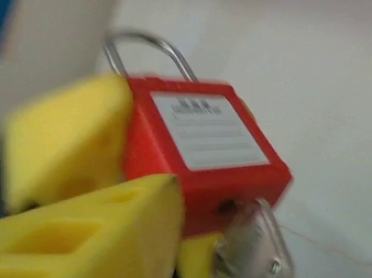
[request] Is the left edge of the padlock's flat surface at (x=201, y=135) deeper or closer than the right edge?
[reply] closer
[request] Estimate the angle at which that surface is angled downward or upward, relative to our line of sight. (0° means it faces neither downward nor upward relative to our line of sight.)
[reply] upward by 49 deg
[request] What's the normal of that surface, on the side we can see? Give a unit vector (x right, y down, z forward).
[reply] x=0.31, y=-0.71, z=-0.64
